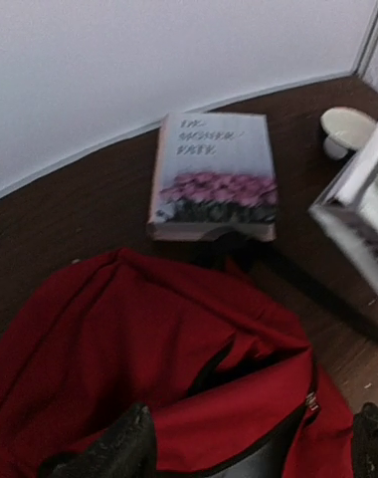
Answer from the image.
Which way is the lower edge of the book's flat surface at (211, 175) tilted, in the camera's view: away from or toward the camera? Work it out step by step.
Normal (right, down, forward): (-0.05, -0.54, -0.84)
Result: Toward
